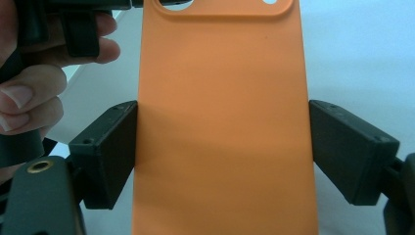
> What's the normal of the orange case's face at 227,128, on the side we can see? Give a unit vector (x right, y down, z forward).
(0.03, -0.09, -1.00)
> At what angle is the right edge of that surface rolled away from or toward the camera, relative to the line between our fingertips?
1 degree away from the camera
